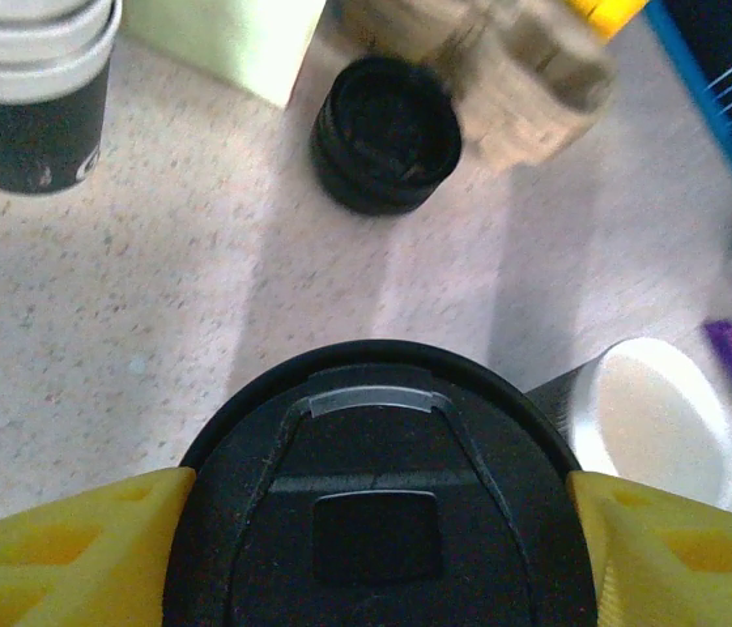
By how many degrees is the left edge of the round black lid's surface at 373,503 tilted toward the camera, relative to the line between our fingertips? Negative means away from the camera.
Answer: 3
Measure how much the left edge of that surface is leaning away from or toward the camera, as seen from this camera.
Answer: 2 deg toward the camera
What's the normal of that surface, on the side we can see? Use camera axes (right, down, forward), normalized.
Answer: [0.02, -0.47, -0.88]
